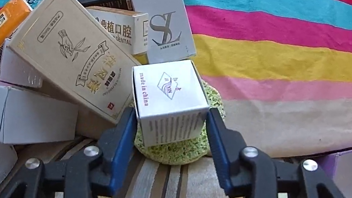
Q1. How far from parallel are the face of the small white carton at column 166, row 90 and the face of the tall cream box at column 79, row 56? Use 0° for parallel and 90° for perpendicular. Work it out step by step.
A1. Normal (right, down, forward): (0.05, -0.58, -0.81)
Other normal: (0.74, 0.17, -0.65)
Result: 62°

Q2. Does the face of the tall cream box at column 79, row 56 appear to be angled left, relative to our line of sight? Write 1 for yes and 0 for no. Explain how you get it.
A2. Normal (right, down, forward): (0.74, 0.17, -0.65)
Result: 0

